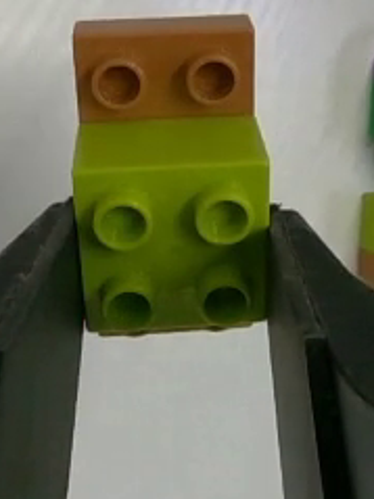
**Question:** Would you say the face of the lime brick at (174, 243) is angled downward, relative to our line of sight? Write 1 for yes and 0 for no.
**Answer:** 1

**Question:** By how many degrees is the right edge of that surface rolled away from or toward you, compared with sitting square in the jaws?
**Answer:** 5 deg away

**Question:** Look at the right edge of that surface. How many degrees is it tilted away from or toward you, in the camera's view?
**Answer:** 3 deg away

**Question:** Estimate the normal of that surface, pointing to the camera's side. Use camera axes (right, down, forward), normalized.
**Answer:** (0.06, 0.44, -0.89)

